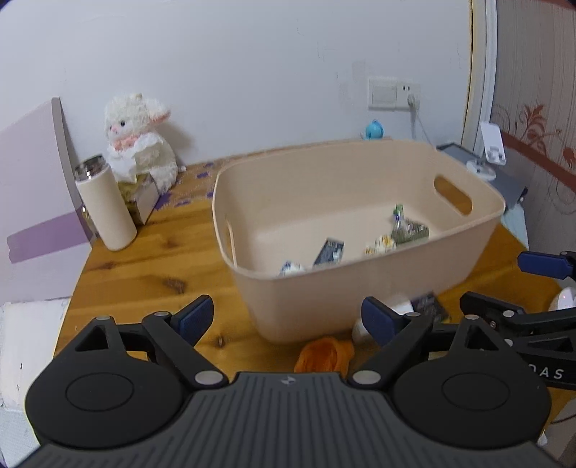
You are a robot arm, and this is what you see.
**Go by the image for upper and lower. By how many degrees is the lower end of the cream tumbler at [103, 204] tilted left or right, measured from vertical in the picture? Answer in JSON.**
{"direction": "right", "degrees": 24}

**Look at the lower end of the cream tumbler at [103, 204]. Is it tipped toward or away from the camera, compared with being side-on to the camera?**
away

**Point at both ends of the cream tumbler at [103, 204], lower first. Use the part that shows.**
[125, 247] and [85, 160]

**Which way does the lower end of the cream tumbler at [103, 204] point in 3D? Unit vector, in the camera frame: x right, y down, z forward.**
[0.06, 0.77, 0.64]

